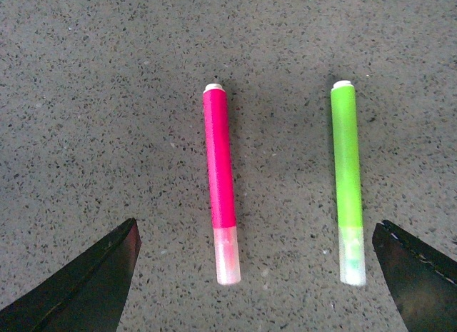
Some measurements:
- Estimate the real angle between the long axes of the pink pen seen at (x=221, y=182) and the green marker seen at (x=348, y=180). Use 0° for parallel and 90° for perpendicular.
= 4°.
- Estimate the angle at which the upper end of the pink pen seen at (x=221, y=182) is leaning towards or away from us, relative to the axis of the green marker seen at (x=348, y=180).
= 3° away.
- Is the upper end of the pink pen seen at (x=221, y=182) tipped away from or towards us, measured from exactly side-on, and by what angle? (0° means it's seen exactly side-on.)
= 6° away.
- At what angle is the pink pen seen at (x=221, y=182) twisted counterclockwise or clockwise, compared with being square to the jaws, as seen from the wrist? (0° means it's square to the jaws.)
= 7° CCW.
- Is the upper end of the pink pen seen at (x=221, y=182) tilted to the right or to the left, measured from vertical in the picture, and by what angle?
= 4° left.
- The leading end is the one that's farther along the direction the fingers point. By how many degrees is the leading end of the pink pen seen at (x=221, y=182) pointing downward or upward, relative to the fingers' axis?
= 51° up.
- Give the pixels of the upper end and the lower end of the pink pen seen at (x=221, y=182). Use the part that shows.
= (x=213, y=83) and (x=228, y=284)
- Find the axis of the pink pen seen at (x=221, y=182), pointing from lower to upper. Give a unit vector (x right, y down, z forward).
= [-0.08, -0.99, 0.14]
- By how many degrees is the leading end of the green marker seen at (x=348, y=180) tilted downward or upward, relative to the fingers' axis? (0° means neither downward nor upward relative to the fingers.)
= 54° up.
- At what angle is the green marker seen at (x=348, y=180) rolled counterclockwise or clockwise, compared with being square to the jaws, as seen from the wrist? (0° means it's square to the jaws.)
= 2° CCW.
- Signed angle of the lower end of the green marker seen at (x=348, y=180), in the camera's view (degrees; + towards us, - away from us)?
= 3
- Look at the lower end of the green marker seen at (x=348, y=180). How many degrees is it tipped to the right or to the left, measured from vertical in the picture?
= 3° right.
